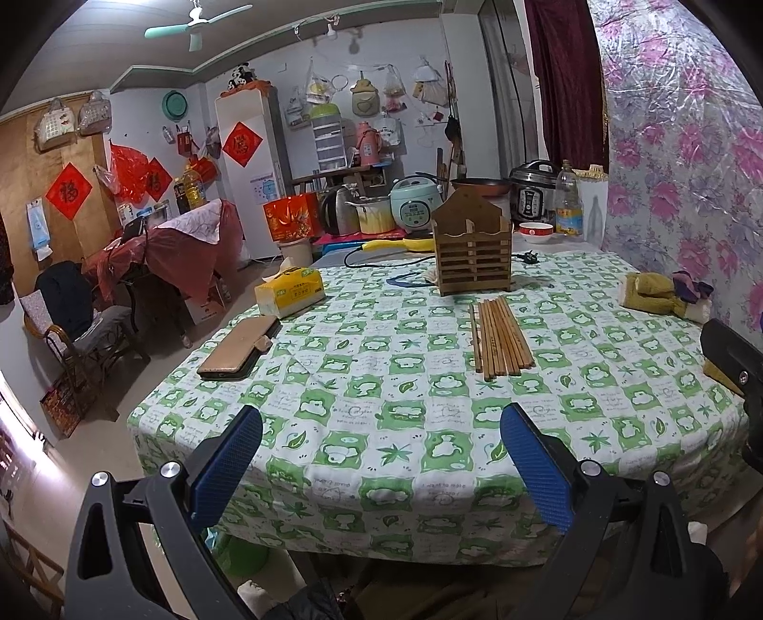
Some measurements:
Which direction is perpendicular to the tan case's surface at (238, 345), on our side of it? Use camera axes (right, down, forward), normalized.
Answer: [-0.12, -0.90, -0.43]
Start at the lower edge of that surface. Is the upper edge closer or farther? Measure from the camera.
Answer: farther
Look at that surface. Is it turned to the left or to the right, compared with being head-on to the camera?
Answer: left
